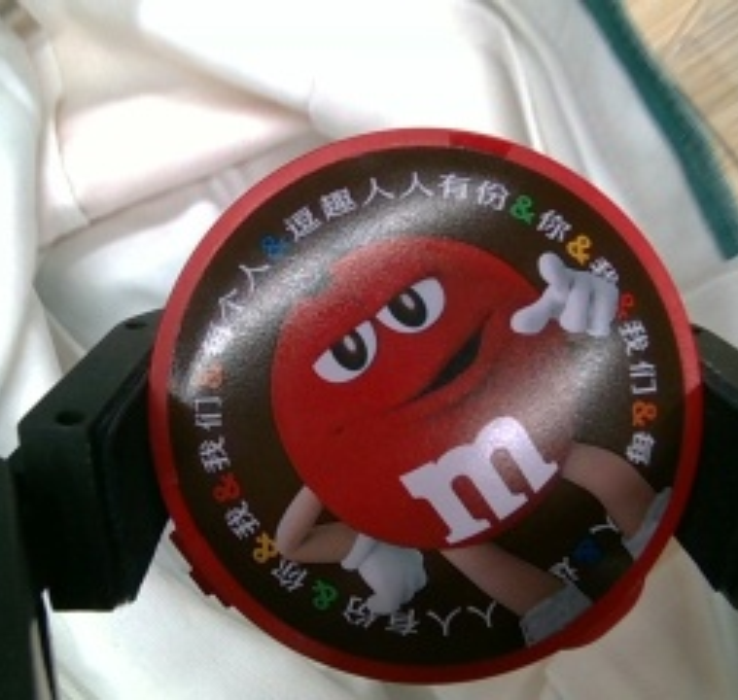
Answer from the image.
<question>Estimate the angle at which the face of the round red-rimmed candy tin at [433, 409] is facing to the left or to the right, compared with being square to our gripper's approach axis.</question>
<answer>0°</answer>
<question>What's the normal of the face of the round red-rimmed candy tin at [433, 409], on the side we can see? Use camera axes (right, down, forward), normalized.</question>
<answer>x=0.00, y=0.02, z=-1.00</answer>
